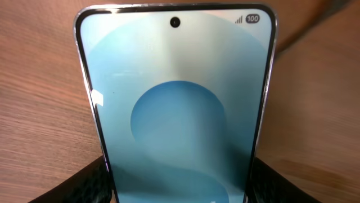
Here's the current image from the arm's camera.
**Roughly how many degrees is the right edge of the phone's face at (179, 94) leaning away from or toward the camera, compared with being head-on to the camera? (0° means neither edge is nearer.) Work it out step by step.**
Normal (right, down, forward): [0.00, 0.33, -0.94]
Result: 0°.

